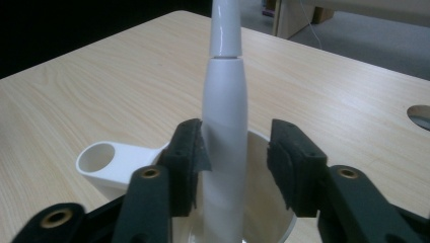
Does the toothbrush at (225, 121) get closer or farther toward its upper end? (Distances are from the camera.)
closer
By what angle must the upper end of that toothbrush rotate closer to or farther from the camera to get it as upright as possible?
turn it closer to the camera by 36°
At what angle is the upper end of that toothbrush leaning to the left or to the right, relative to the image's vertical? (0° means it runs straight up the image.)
right by 1°
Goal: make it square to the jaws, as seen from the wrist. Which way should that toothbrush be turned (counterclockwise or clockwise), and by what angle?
0°
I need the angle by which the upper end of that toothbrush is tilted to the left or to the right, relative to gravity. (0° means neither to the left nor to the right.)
right by 4°
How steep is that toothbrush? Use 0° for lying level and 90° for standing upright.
54°
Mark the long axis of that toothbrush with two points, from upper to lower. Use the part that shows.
(228, 0) and (222, 242)
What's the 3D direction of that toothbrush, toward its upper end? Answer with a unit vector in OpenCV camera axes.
x=0.01, y=-0.99, z=-0.16
